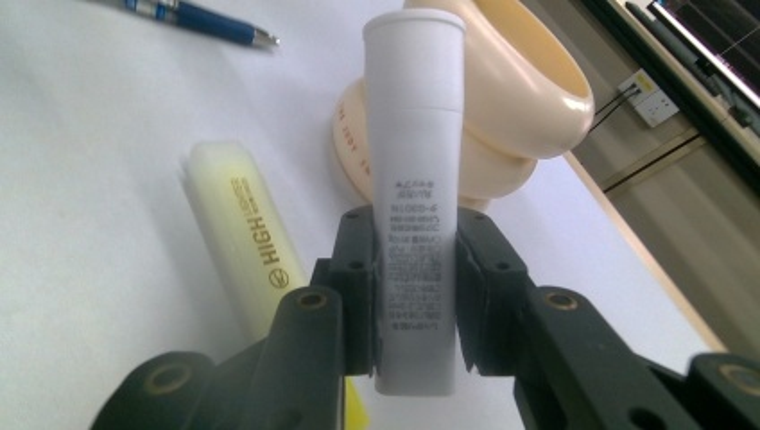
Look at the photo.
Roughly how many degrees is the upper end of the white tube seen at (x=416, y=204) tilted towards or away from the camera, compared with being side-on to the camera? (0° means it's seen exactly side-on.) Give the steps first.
Ends: upper (x=413, y=9); lower (x=419, y=395)
Axis, lower to upper (right, down, forward): (-0.02, -1.00, -0.06)
Result: 2° towards
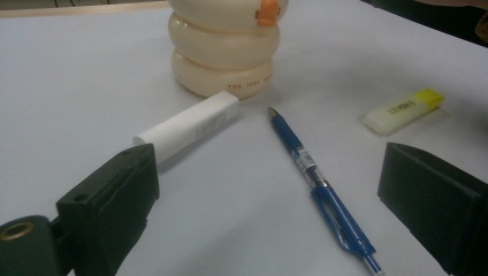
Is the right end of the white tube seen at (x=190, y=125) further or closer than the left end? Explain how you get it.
Ends: right (x=237, y=97); left (x=140, y=155)
Axis, left to right (right, down, forward): (0.60, -0.47, 0.64)
Result: Further
